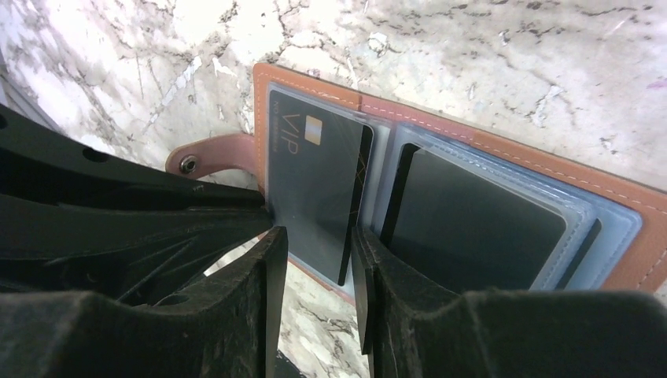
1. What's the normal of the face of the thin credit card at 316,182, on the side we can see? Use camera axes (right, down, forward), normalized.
x=-0.63, y=0.32, z=-0.71
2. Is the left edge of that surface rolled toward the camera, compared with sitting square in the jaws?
No
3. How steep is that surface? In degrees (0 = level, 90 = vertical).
0 degrees
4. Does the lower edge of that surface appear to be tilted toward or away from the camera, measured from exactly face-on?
Away
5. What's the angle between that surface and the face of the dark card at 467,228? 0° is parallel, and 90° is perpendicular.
3 degrees
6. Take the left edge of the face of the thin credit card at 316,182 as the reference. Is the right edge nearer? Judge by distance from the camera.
Yes
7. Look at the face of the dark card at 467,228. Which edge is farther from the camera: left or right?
Left
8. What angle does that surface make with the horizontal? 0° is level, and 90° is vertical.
3 degrees
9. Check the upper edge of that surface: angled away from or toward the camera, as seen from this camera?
Toward
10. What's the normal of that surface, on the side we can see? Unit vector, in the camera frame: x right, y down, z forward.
x=-0.64, y=0.27, z=-0.72
